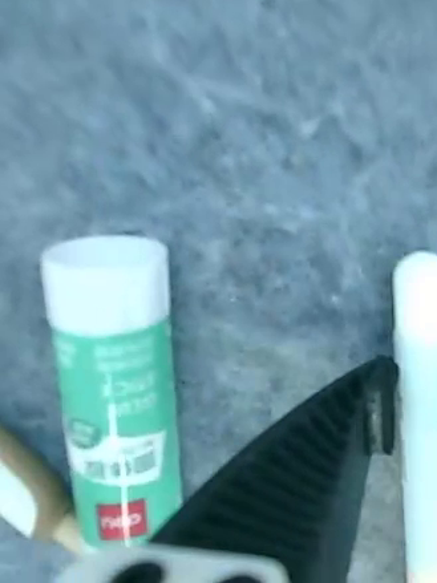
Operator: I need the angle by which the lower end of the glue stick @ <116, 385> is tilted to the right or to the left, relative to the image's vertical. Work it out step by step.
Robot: Ends: lower <133, 544>; upper <101, 236>
Result: 6° right
